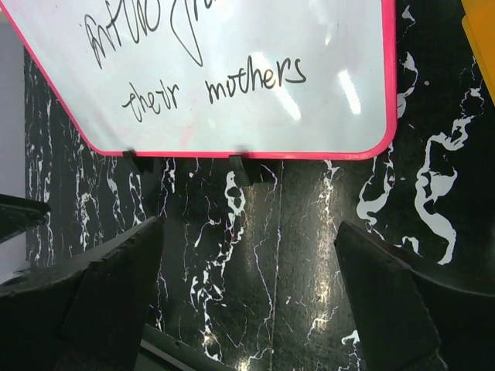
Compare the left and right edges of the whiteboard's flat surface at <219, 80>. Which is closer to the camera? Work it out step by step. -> Normal (right, down, forward): x=-0.47, y=0.58, z=-0.67
Result: Right.
